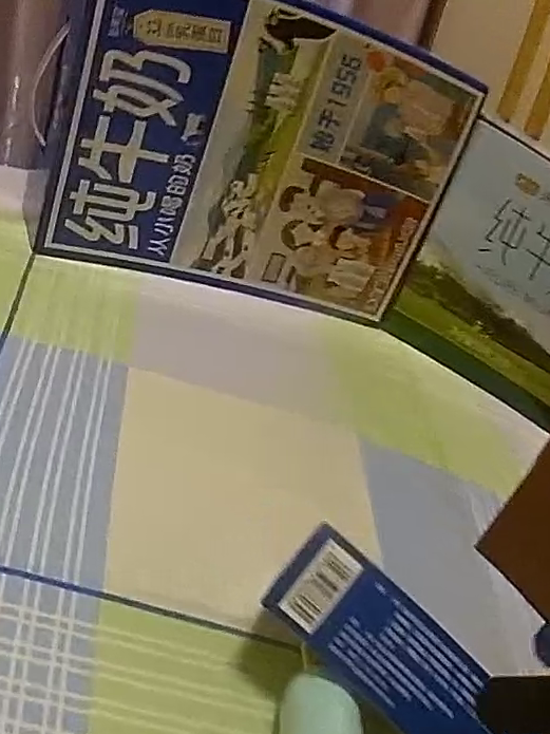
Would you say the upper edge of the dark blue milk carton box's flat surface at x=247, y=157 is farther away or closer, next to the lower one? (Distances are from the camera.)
Closer.
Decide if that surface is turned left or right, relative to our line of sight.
Right.
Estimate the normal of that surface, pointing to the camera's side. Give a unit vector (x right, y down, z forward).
[0.30, 0.59, -0.74]
